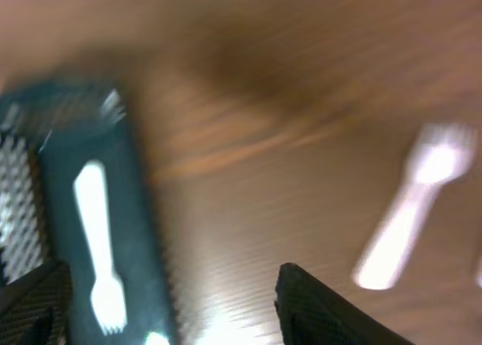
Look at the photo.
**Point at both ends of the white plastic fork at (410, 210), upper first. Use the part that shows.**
(456, 123) and (367, 290)

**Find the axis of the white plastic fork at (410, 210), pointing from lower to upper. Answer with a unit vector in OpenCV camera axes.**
[0.45, -0.89, 0.09]

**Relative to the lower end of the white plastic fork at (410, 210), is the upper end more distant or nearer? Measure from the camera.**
More distant.

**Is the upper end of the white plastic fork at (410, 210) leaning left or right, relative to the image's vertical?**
Right.

